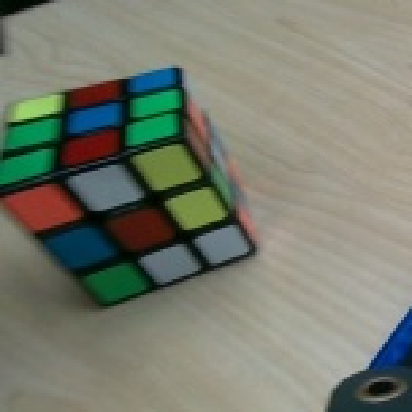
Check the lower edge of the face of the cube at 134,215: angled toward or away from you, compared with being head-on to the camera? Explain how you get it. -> Normal (right, down, forward): [0.09, 0.58, -0.81]
Result: away
